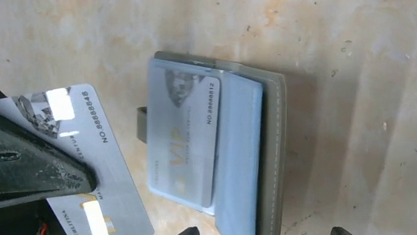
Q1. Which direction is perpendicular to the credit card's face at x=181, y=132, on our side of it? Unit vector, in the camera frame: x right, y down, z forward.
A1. (-0.61, 0.09, -0.79)

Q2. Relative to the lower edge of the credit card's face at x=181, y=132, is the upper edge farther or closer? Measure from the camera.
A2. closer

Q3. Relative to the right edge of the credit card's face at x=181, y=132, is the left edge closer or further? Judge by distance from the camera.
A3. further

